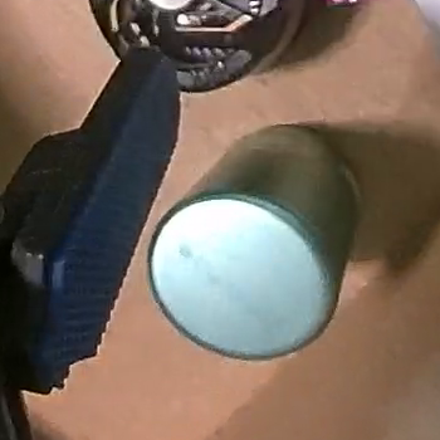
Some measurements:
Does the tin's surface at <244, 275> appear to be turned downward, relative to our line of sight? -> yes
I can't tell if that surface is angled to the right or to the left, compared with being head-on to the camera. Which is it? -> left
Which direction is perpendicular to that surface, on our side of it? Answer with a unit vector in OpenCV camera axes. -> x=-0.25, y=0.34, z=-0.91
